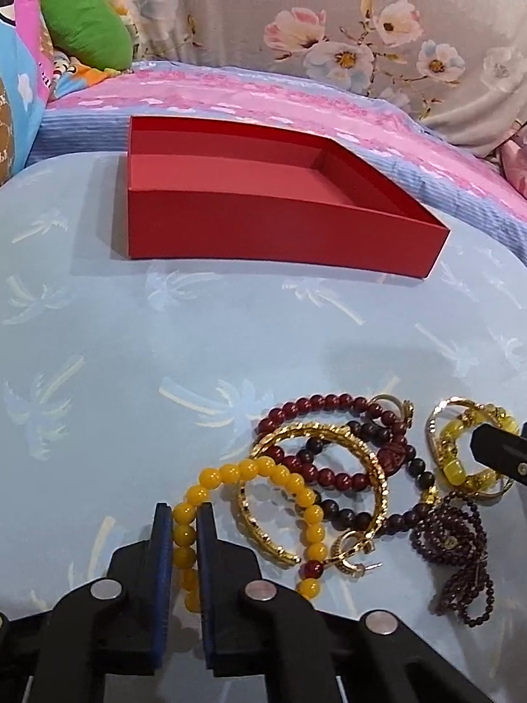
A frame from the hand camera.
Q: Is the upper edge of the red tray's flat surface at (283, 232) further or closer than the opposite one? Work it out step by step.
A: Normal (right, down, forward): x=0.24, y=0.73, z=-0.64
Result: Closer
